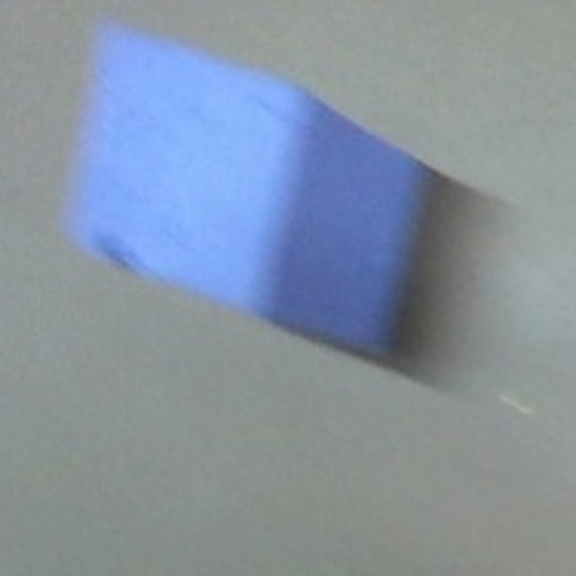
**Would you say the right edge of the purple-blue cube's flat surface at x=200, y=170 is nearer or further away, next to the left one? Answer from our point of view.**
nearer

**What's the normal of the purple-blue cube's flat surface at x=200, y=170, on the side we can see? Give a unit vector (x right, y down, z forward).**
x=-0.59, y=-0.13, z=-0.79

